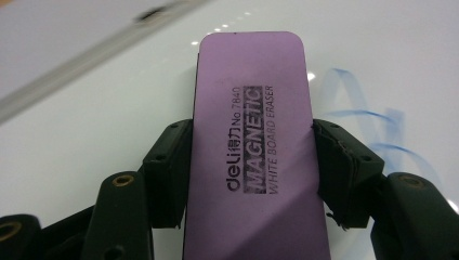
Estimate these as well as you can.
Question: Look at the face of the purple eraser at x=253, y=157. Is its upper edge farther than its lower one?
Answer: Yes

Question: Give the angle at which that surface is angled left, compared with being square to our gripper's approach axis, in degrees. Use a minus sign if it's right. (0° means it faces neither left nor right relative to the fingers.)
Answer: 2

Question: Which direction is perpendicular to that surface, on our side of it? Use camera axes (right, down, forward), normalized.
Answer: [-0.03, -0.35, -0.93]

